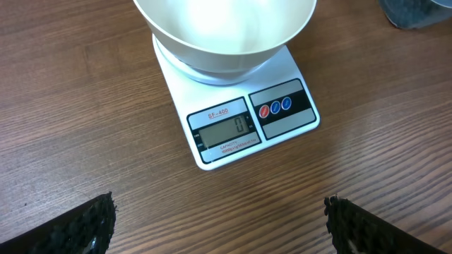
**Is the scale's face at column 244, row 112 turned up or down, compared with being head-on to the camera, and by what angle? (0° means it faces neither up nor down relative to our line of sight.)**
up by 14°

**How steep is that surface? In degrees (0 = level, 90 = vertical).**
6°

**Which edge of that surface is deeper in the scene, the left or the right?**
the right edge

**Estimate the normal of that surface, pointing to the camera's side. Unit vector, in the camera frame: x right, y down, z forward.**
(0.15, -0.18, -0.97)

